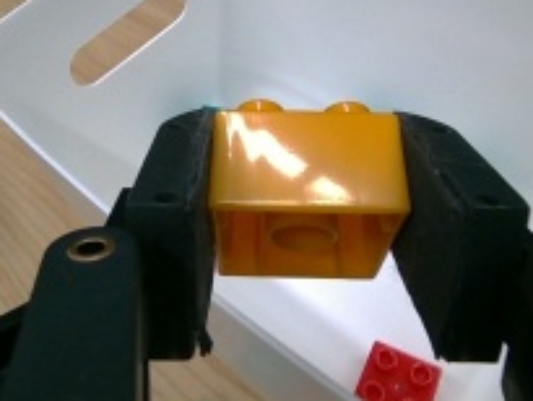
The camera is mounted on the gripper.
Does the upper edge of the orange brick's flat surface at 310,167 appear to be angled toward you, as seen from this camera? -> no
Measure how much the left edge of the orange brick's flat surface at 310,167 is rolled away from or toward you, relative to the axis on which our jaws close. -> 0 degrees
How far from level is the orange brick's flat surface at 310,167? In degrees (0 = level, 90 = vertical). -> 11 degrees
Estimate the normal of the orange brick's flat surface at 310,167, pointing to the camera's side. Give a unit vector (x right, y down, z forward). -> [0.02, -0.47, -0.88]
